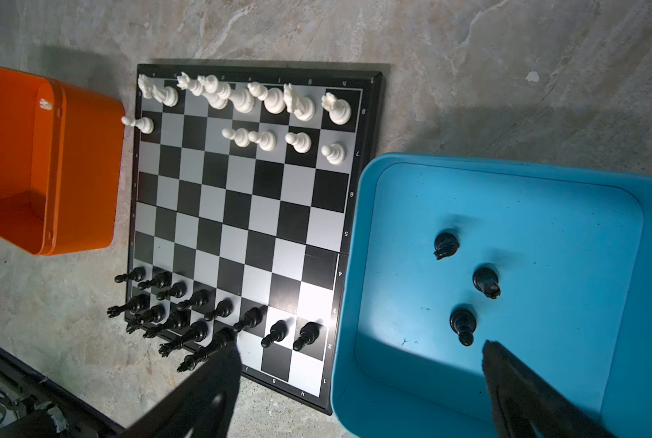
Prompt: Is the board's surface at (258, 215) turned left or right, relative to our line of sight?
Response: left

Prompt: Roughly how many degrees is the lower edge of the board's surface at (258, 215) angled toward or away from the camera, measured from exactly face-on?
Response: away by 4°

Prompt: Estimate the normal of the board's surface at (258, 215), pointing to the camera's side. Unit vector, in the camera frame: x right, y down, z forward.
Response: x=-0.42, y=0.07, z=-0.91

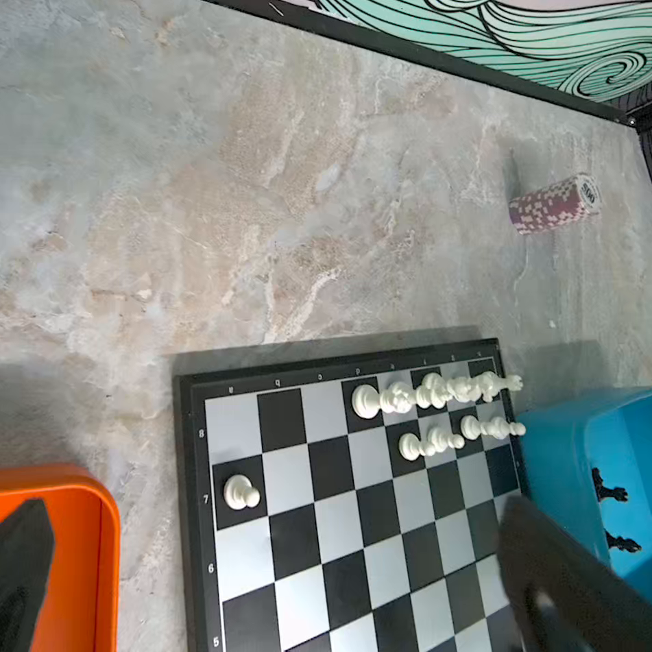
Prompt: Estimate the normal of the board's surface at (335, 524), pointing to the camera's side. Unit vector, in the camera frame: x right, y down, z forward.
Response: x=0.56, y=-0.14, z=-0.82

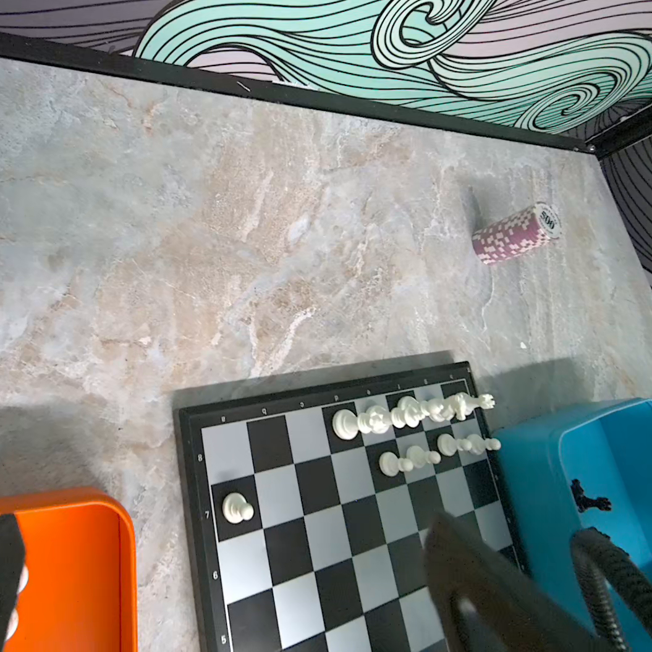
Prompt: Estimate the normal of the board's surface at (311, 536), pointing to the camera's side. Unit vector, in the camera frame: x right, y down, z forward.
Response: x=0.57, y=-0.25, z=-0.78

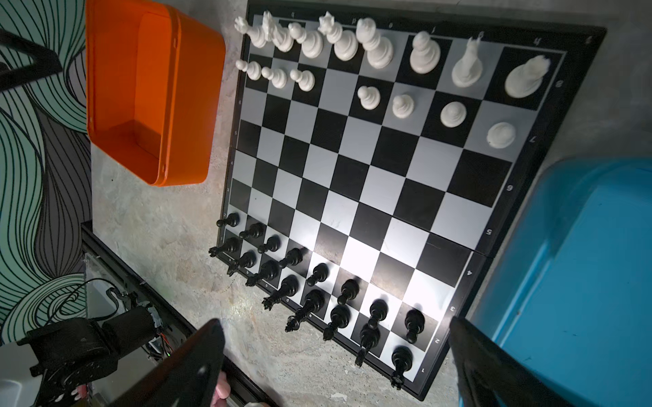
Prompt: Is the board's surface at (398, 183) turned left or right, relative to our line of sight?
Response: left

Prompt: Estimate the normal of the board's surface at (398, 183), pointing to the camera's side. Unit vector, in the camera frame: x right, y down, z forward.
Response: x=-0.47, y=0.16, z=-0.87

